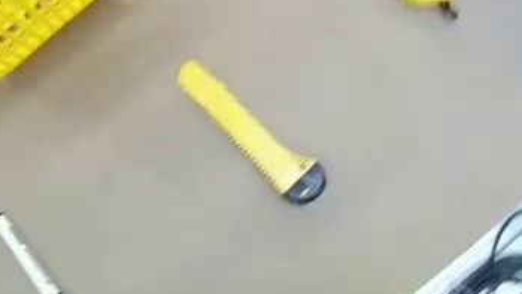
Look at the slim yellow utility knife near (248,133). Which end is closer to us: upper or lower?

Lower.

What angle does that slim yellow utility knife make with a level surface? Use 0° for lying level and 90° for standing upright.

3°.

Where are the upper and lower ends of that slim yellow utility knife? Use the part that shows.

(181,68) and (312,202)

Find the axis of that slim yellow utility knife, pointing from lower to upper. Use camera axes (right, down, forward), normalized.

[-0.69, -0.71, 0.11]

